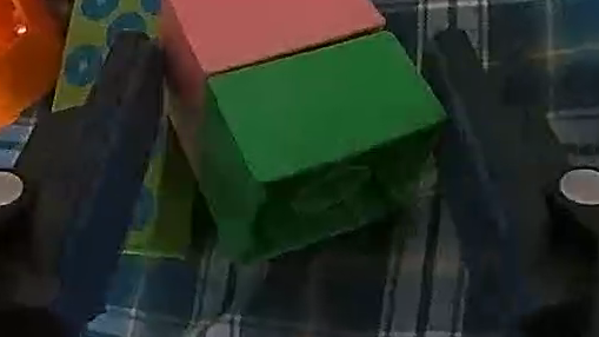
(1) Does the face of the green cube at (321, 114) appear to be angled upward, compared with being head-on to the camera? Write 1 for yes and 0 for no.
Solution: 1
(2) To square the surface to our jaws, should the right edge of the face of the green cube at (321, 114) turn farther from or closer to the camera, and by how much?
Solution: Turn it 4° closer to the camera
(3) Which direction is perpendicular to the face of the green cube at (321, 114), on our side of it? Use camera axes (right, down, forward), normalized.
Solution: [0.08, -0.44, -0.89]
